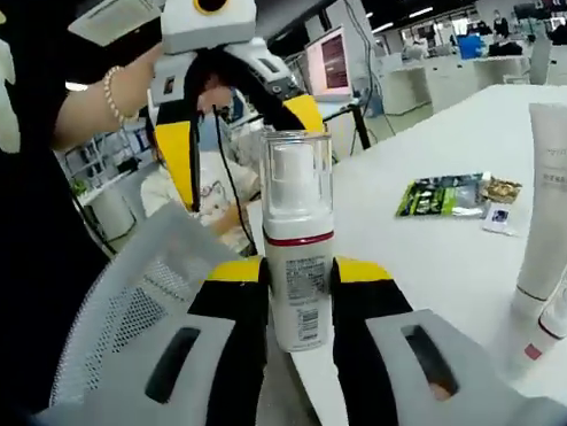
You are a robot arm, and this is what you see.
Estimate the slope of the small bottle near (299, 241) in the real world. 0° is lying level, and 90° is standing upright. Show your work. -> Ends: lower (307, 350); upper (293, 131)
Axis, upper to lower (right, down, forward): (0.07, 0.95, 0.30)
Up: (-0.37, -0.82, -0.44)
Result: 69°
